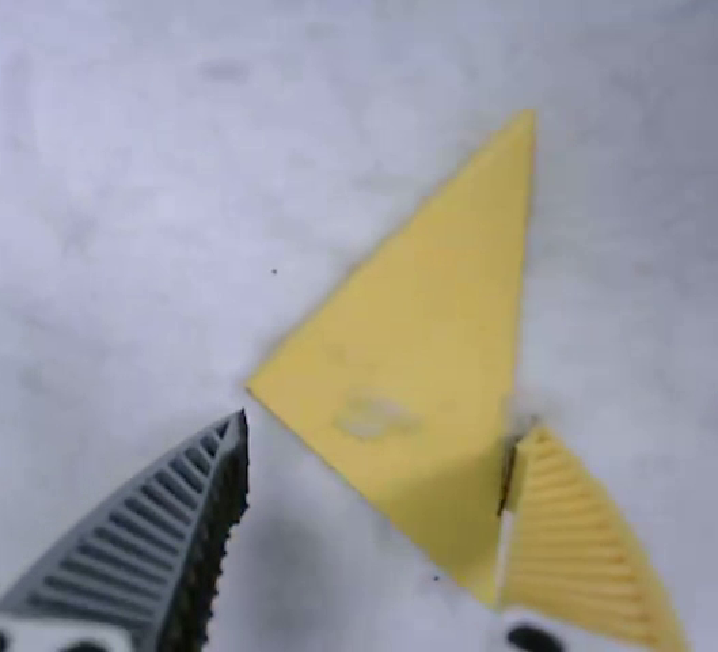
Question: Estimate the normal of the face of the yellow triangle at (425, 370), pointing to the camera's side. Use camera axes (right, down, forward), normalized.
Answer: [-0.06, 0.25, -0.97]

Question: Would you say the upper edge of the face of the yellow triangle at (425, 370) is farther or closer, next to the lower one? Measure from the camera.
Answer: closer

